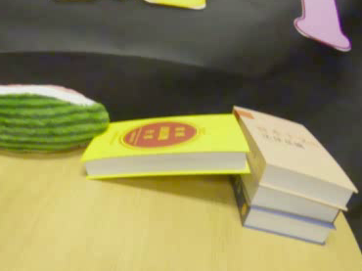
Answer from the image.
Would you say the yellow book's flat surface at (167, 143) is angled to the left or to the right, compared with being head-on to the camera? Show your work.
Normal (right, down, forward): x=-0.13, y=-0.90, z=-0.41
Result: Left
